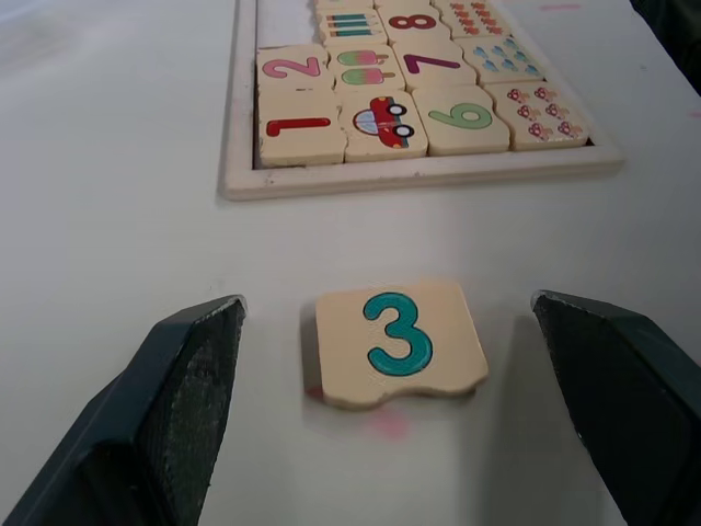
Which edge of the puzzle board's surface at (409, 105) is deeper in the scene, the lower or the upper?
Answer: upper
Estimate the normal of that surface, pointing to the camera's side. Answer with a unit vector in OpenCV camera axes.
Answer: (0.04, -0.61, -0.79)
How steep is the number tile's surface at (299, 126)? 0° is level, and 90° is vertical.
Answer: 1°
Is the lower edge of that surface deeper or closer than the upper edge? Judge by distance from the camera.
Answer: closer
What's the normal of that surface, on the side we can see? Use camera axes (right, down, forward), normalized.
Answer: (0.01, -0.62, -0.79)
